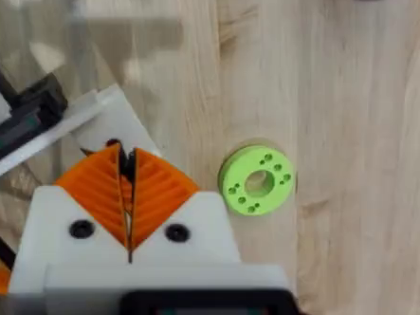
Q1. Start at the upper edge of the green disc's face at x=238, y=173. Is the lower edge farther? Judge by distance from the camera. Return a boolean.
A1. true

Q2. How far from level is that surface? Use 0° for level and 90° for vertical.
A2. 0 degrees

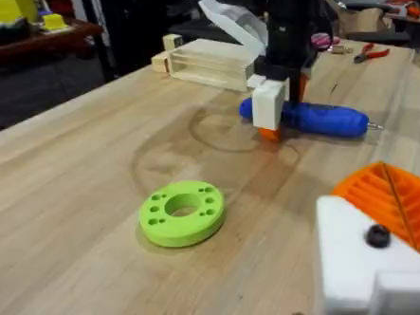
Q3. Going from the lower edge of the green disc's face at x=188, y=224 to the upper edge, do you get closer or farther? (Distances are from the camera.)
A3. farther

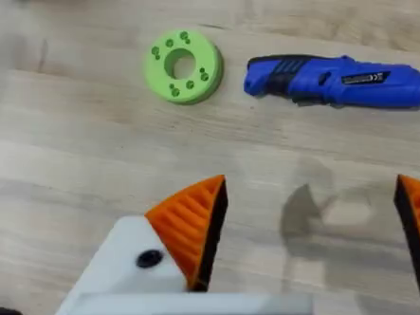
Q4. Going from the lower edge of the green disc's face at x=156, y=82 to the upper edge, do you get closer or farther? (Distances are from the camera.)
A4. farther

